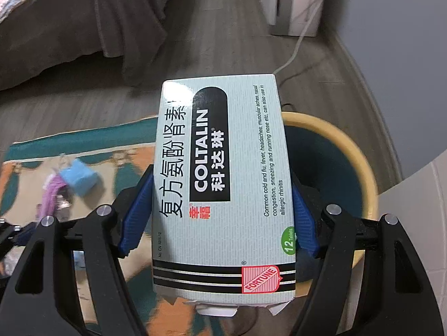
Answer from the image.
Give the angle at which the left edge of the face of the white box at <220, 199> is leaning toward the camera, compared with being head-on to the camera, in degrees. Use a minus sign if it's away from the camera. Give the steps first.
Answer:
Normal (right, down, forward): x=-0.12, y=-0.25, z=-0.96
Result: -8
